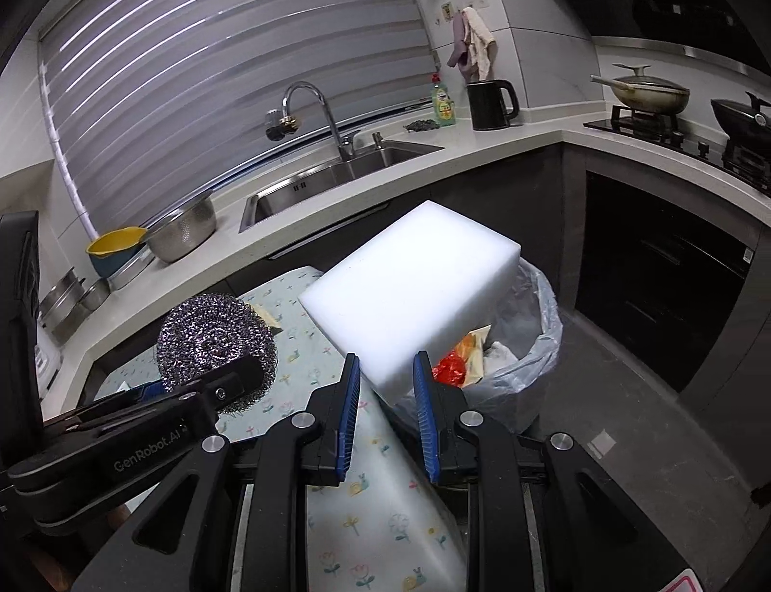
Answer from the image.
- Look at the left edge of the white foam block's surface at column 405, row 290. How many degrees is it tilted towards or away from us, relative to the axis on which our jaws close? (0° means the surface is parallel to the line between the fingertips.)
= Away by 13°
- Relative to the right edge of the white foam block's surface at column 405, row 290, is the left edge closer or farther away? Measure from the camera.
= Farther away
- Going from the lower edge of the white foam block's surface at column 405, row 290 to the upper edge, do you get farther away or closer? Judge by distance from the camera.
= Farther away
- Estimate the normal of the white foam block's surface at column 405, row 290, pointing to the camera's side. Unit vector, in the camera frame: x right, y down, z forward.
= x=-0.22, y=-0.57, z=-0.79
